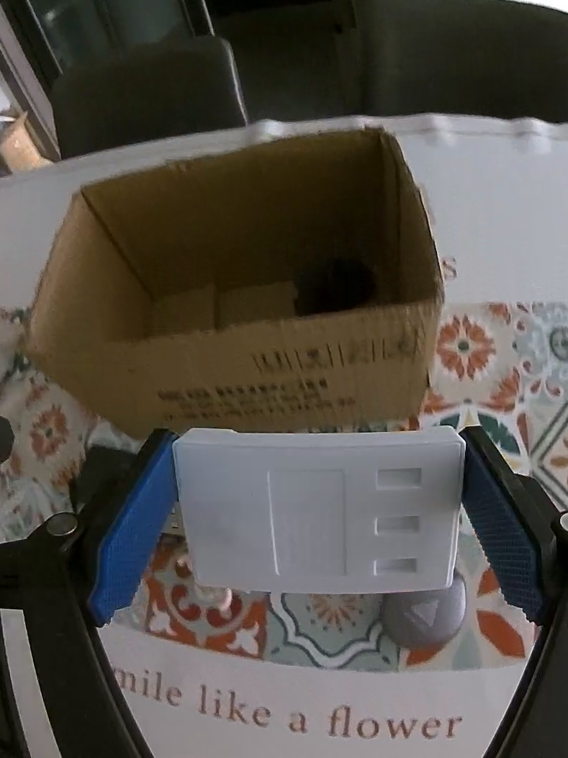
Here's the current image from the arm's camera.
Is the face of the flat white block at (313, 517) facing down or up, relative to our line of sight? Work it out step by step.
Normal (right, down, forward): x=-0.14, y=0.20, z=-0.97
Result: Down
